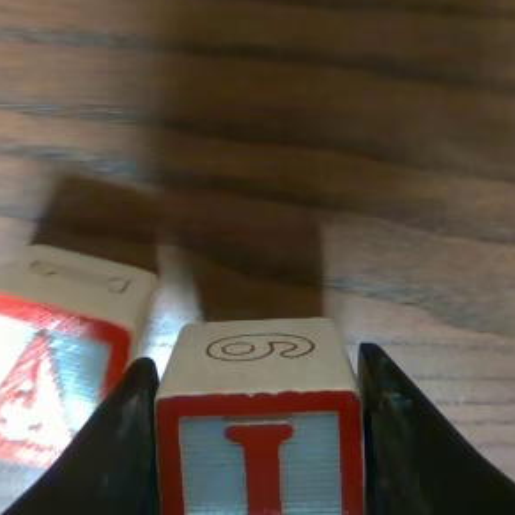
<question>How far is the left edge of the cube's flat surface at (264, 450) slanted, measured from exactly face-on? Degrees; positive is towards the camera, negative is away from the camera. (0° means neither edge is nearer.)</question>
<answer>3</answer>
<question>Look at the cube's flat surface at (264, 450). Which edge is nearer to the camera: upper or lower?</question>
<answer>The upper edge</answer>
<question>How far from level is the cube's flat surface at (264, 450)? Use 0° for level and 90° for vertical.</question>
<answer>6 deg</answer>
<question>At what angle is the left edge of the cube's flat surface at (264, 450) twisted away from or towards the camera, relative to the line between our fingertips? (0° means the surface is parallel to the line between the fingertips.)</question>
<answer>Towards the camera by 2 deg</answer>
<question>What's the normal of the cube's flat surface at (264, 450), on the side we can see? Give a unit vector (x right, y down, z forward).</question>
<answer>x=0.04, y=0.16, z=-0.99</answer>
